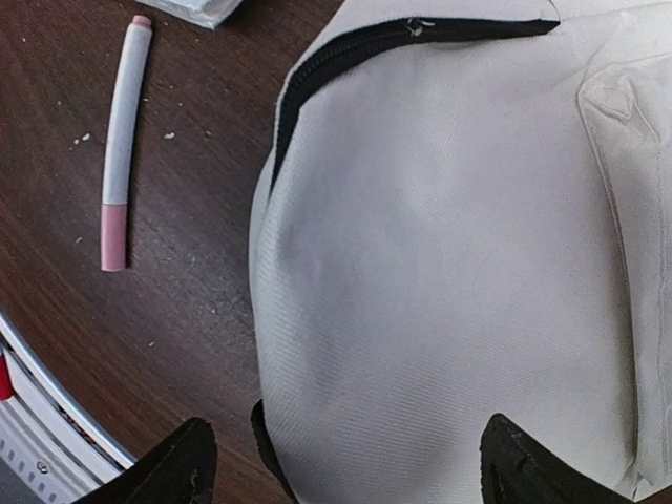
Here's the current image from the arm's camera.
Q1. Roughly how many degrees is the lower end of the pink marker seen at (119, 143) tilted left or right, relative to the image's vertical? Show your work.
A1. Ends: lower (112, 271); upper (144, 16)
Result: Left by 7 degrees.

